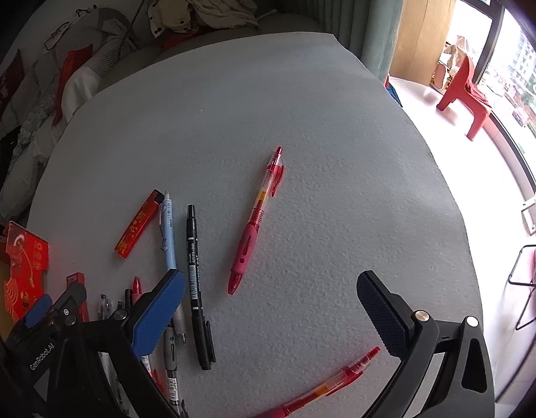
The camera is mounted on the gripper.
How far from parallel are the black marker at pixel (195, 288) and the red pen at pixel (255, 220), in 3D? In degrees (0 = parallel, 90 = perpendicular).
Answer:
28 degrees
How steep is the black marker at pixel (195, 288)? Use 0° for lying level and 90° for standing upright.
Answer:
0 degrees
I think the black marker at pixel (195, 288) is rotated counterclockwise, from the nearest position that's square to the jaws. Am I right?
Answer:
yep
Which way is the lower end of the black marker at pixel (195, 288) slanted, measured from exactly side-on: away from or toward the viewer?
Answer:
toward
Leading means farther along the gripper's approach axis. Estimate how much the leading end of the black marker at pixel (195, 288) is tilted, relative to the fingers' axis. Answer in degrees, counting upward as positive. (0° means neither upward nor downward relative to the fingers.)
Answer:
49
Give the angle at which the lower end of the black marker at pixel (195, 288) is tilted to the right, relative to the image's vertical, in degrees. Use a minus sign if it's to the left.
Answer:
6
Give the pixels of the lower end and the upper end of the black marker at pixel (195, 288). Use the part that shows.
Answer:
(208, 369) and (191, 204)
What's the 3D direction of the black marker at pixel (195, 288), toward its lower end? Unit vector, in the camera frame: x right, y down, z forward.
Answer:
x=0.18, y=0.88, z=-0.45
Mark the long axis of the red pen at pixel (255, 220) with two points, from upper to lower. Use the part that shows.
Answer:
(283, 147) and (229, 294)
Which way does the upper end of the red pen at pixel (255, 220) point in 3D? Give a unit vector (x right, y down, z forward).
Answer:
x=0.30, y=-0.86, z=0.42
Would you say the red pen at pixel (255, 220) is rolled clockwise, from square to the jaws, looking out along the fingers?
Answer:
yep
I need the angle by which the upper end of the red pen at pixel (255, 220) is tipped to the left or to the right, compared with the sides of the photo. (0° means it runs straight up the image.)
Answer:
right by 20 degrees
